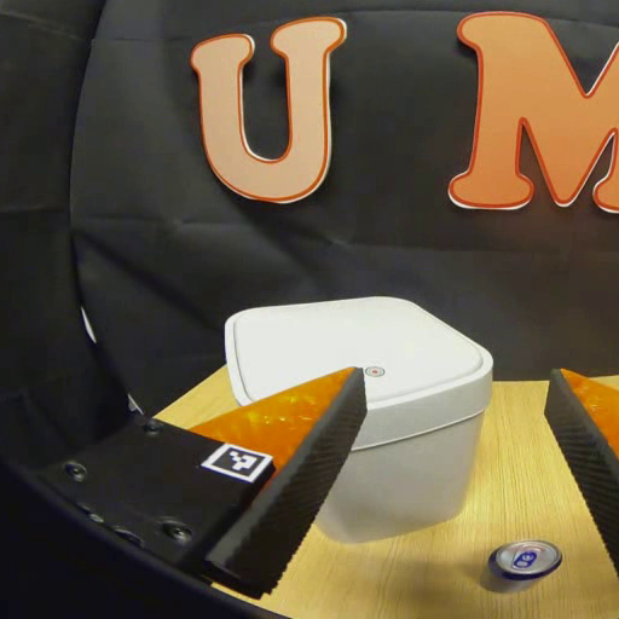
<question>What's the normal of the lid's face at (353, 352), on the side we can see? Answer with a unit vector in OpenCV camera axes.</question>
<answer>(-0.12, -0.89, -0.44)</answer>
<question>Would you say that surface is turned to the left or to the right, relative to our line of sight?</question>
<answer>Left.</answer>
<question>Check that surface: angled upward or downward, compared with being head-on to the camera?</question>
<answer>Up.</answer>
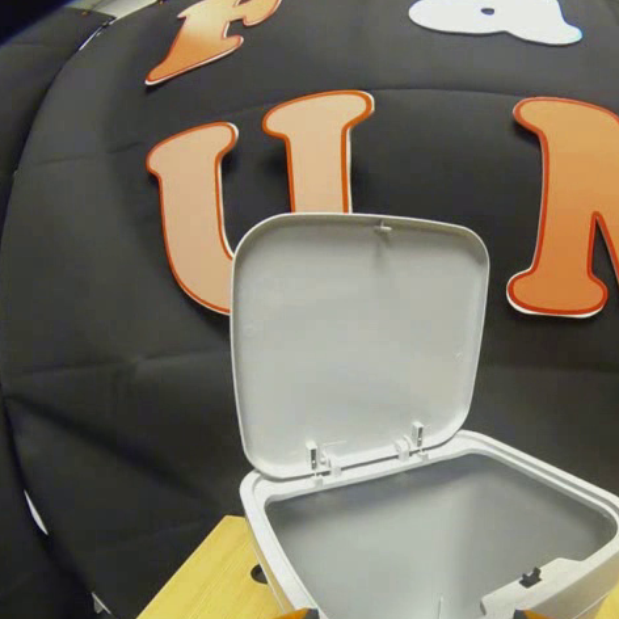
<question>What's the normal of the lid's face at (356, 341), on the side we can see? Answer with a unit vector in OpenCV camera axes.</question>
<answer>(0.33, 0.12, -0.93)</answer>
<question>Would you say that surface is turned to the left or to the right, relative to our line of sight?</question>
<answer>Right.</answer>
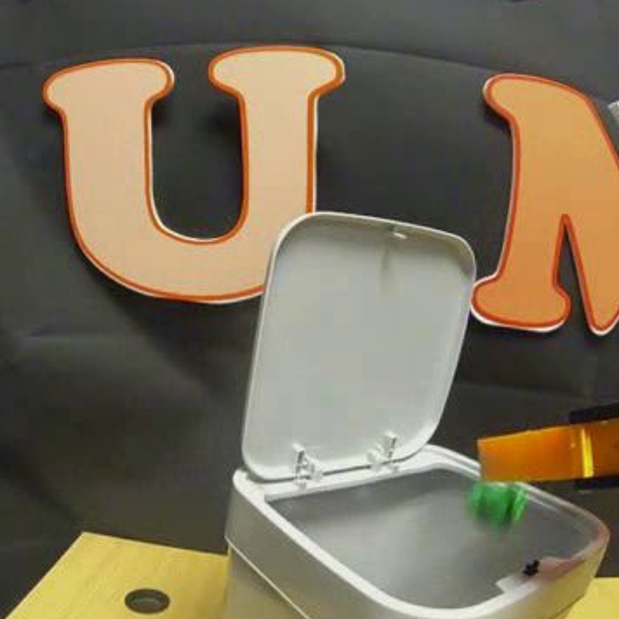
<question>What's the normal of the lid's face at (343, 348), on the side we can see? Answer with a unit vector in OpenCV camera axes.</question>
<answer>(0.60, 0.19, -0.78)</answer>
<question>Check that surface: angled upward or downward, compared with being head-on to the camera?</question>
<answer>Down.</answer>
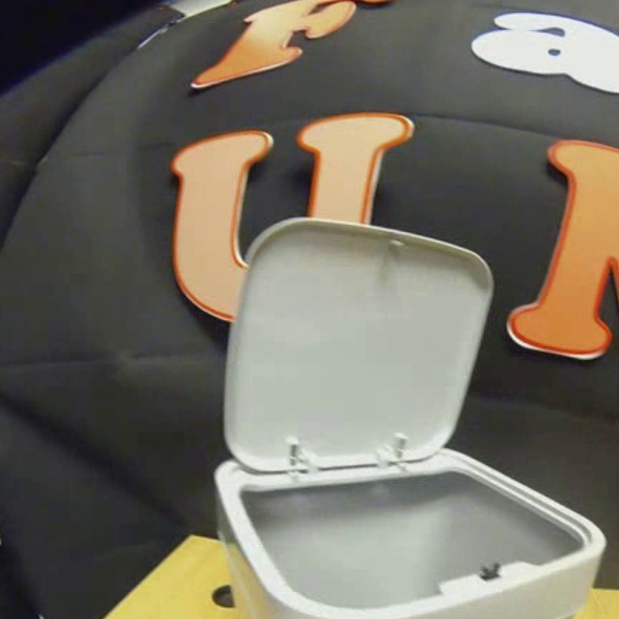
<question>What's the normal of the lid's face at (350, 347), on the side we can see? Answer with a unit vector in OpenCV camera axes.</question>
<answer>(0.32, 0.08, -0.94)</answer>
